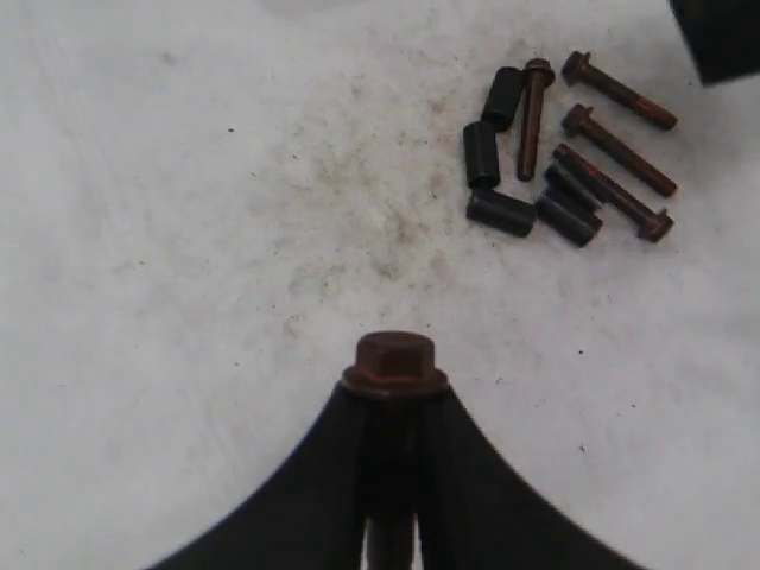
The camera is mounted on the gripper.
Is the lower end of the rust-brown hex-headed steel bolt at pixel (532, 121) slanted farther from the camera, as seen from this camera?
no
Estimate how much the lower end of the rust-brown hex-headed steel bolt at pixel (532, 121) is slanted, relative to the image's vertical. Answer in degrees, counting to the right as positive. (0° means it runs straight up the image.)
-7
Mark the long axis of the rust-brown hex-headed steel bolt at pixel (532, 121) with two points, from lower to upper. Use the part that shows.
(524, 181) and (540, 58)
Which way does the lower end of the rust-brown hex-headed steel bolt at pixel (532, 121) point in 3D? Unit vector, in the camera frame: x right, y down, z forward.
[-0.19, 0.94, -0.28]
